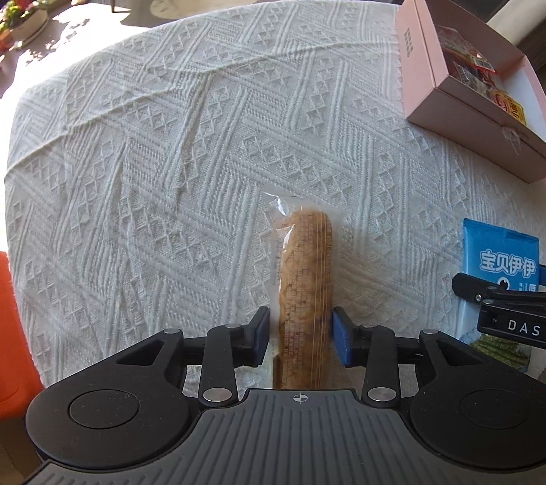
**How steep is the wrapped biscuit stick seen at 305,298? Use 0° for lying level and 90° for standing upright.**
1°

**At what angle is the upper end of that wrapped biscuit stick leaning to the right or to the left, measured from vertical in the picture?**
to the right by 2°

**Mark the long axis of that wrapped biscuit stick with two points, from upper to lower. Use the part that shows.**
307,207 and 302,389

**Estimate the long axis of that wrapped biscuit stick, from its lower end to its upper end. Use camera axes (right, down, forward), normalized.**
[0.05, -0.98, 0.21]

